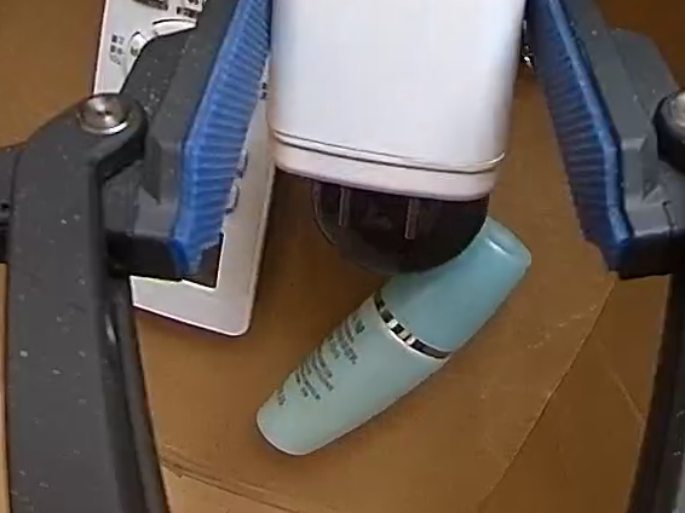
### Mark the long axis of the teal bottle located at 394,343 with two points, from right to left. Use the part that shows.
522,240 and 258,432

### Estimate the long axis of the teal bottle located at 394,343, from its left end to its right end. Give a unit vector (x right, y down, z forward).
x=0.65, y=-0.59, z=-0.48

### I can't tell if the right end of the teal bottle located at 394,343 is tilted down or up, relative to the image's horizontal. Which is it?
Up.

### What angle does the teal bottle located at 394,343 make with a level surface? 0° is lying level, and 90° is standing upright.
6 degrees.

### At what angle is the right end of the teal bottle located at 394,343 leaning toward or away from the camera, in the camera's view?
Toward the camera by 32 degrees.

